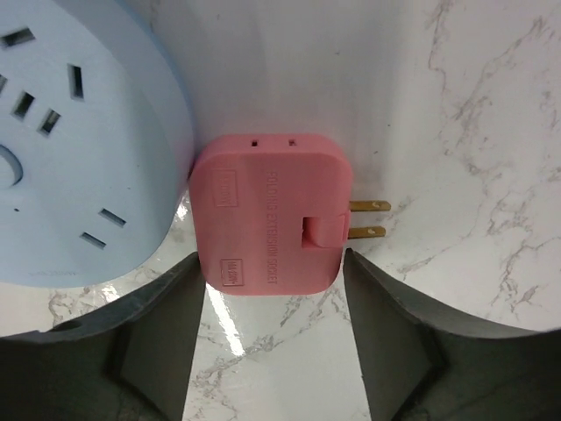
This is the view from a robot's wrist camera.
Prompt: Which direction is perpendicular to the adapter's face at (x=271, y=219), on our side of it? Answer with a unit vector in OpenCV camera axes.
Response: x=0.05, y=0.51, z=-0.86

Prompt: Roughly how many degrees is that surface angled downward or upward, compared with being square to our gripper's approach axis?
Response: 19° upward

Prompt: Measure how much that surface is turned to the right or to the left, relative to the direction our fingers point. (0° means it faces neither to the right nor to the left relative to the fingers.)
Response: 2° to the right

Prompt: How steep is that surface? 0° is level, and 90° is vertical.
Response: 2°

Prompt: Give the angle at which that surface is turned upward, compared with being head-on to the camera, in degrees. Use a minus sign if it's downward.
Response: -32

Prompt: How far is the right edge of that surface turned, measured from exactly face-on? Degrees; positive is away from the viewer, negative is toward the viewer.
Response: 2

